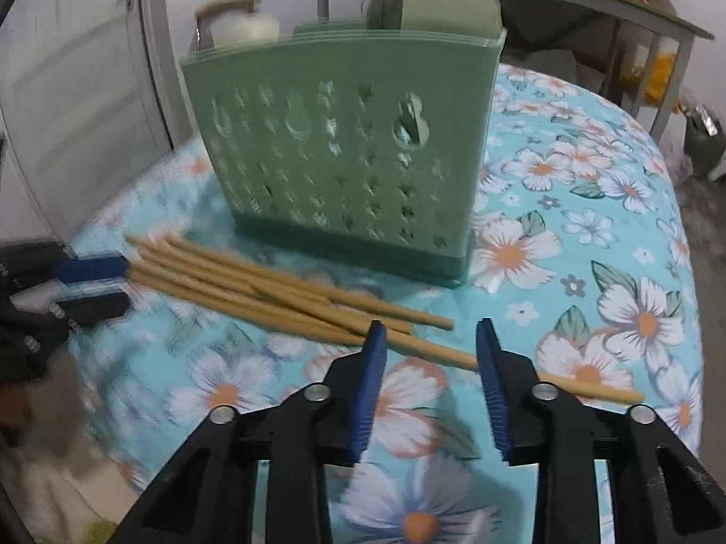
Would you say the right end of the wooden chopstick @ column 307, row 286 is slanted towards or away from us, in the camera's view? towards us
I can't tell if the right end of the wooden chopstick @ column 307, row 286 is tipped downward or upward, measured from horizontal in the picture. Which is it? downward
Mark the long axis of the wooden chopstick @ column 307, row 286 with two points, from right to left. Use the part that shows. column 453, row 325 and column 165, row 237
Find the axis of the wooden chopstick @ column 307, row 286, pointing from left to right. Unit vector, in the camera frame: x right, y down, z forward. (0.92, 0.23, -0.31)
